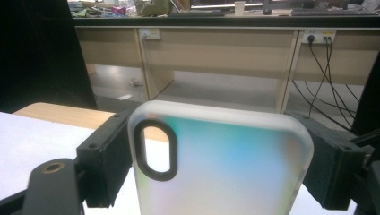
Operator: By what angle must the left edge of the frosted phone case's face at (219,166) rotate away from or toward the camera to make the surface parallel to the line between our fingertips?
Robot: Turn it toward the camera by 9°
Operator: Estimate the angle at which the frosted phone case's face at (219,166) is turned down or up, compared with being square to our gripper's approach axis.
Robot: Down by 5°
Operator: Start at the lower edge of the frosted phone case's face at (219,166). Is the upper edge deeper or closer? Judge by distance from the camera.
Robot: Closer
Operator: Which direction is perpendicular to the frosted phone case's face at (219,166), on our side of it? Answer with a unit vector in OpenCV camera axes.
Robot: (-0.15, 0.38, -0.91)
